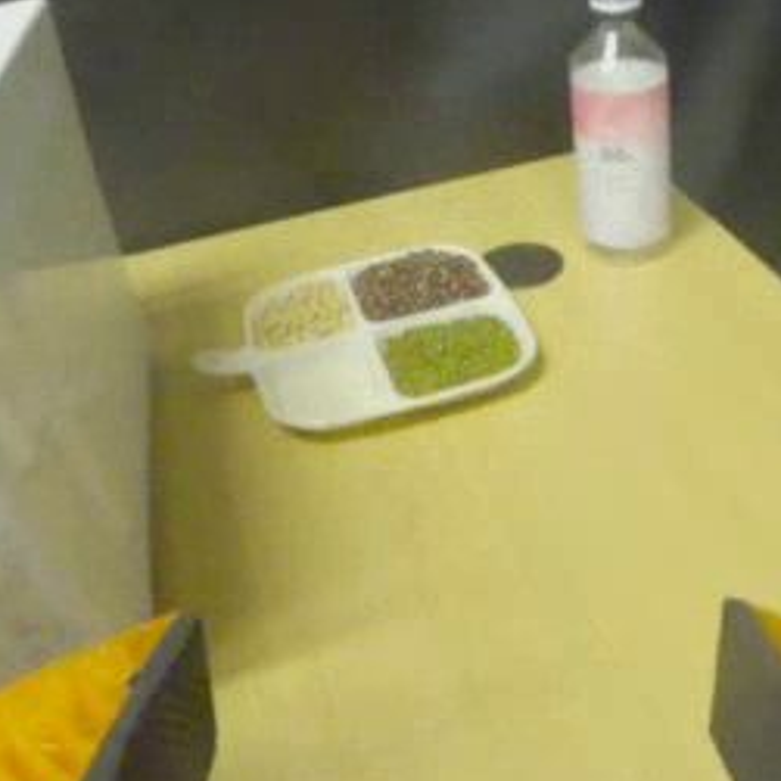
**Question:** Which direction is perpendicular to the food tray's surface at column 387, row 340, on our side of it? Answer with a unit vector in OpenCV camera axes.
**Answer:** [-0.18, -0.71, -0.68]

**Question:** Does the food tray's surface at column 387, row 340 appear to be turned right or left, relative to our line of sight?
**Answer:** Left.

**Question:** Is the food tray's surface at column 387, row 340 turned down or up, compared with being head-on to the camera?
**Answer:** Up.

